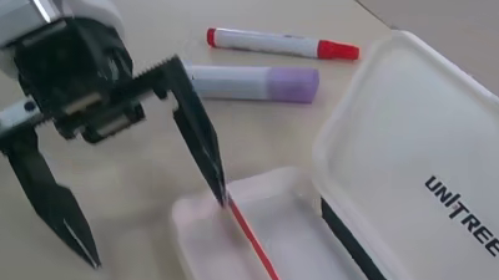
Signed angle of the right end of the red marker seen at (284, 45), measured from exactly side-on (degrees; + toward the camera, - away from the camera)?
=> 20
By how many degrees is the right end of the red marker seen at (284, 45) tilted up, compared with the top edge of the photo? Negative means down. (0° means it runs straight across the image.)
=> -7
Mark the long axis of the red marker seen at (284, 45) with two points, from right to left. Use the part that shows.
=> (359, 53) and (207, 36)
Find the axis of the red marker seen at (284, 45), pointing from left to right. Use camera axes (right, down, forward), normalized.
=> [0.91, 0.13, -0.38]
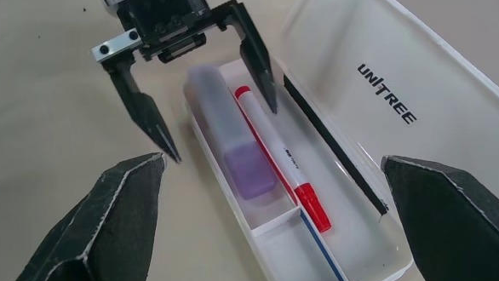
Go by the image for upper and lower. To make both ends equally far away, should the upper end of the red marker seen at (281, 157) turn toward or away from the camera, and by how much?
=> Turn it toward the camera by 25 degrees.
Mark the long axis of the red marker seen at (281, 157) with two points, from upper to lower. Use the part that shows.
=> (239, 88) and (325, 231)
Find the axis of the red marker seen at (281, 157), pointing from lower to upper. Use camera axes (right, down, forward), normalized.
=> [-0.43, -0.76, 0.49]
